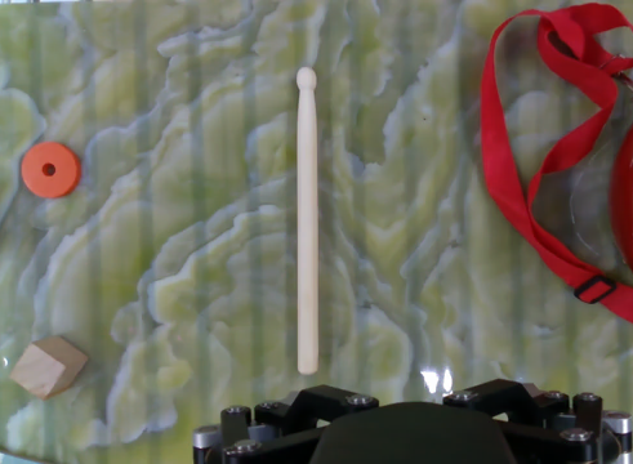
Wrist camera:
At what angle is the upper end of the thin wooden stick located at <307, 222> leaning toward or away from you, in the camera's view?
0 deg.
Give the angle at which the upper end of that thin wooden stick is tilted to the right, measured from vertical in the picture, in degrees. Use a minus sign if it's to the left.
0
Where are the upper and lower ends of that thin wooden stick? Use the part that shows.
<306, 67> and <308, 374>
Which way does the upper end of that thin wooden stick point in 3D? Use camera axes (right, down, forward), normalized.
x=0.00, y=-1.00, z=-0.01
